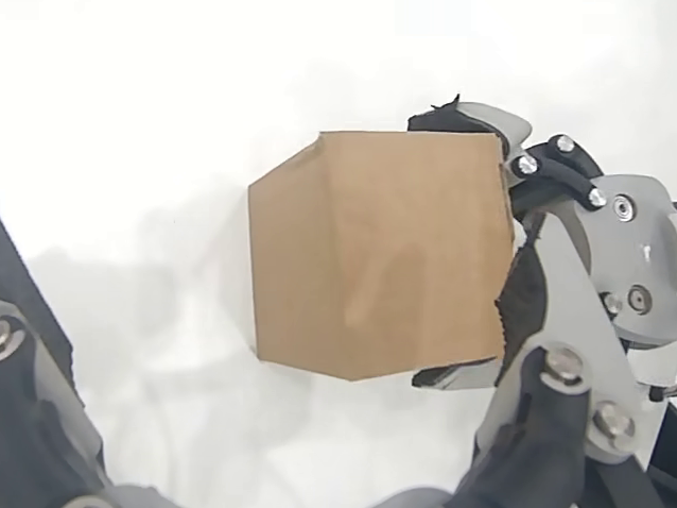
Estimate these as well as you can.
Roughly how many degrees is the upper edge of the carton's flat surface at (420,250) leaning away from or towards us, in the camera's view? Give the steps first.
Normal (right, down, forward): x=0.37, y=-0.05, z=-0.93
Result: away by 4°
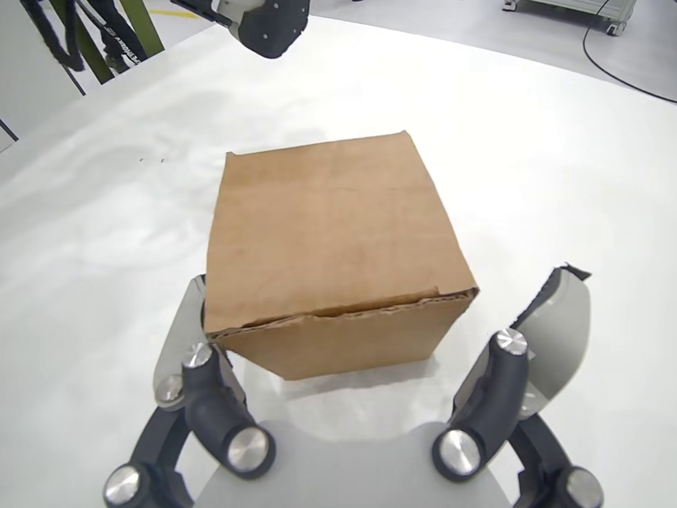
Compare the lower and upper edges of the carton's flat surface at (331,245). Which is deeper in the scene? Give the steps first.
Normal (right, down, forward): x=-0.09, y=-0.52, z=-0.85
Result: upper
